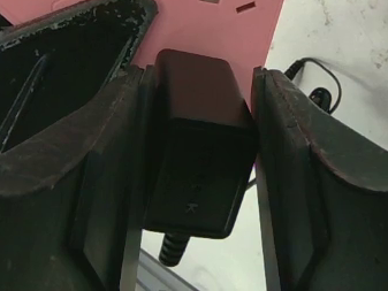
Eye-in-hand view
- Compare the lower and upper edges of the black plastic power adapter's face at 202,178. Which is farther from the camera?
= the lower edge
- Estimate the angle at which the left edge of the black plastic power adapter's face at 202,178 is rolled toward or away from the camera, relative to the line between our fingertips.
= 8 degrees toward the camera
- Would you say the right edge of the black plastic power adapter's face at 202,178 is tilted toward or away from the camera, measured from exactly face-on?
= away from the camera
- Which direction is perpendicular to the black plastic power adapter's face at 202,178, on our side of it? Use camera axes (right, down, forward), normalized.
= (0.10, 0.50, -0.86)
